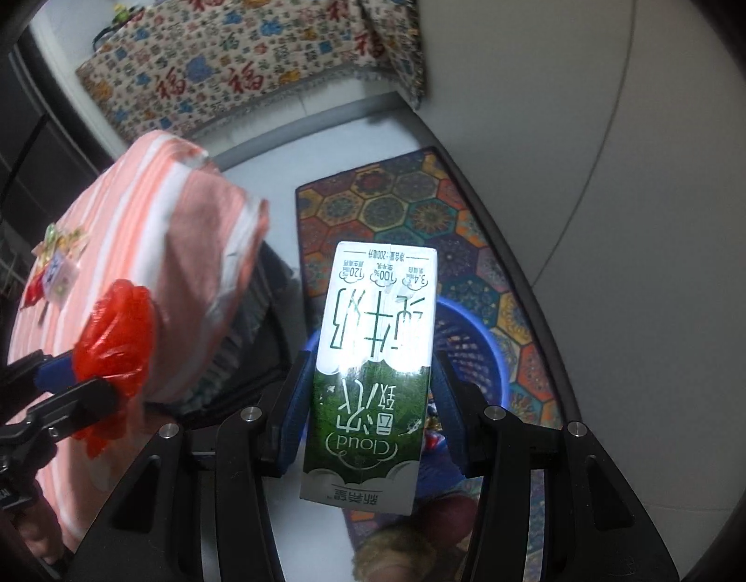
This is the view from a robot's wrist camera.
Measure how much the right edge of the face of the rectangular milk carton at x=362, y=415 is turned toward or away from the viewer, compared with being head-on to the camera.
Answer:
toward by 5 degrees
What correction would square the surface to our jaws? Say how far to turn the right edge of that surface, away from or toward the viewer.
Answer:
turn it away from the viewer by 4 degrees
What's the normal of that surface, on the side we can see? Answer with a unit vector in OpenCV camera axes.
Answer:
[-0.06, -0.28, -0.96]
